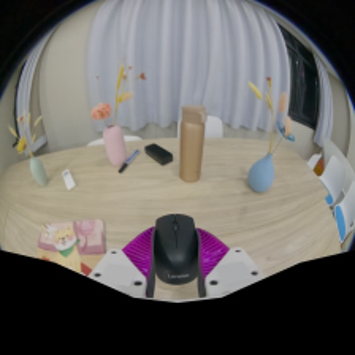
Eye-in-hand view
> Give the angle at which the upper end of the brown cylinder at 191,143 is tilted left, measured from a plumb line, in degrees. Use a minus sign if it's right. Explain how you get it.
Ends: upper 194,106; lower 188,181
Axis, lower to upper (right, down, forward): (0.01, -0.77, -0.64)
Up: (0.02, -0.76, -0.65)
Result: 1
